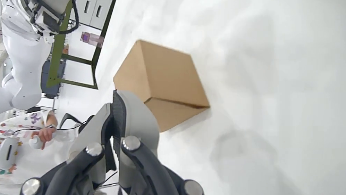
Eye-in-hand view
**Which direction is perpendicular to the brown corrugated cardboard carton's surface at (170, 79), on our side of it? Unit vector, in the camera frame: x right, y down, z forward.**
x=0.58, y=-0.48, z=-0.66

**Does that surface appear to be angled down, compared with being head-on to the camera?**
no

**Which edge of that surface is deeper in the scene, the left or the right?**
right

